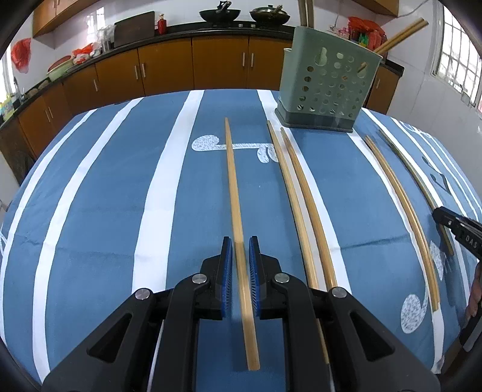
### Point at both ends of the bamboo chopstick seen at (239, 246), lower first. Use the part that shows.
(254, 370) and (226, 117)

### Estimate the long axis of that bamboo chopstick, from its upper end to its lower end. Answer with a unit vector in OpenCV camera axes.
x=0.10, y=0.78, z=-0.61

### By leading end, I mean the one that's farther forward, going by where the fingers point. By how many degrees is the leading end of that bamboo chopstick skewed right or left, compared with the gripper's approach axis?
left by 7 deg

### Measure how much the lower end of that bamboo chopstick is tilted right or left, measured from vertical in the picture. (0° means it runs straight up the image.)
right by 6 deg

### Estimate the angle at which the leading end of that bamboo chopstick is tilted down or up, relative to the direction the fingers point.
up by 36 deg

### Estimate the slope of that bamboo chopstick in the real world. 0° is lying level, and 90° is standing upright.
0 deg

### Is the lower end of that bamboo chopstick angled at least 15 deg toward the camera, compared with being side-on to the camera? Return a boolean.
true

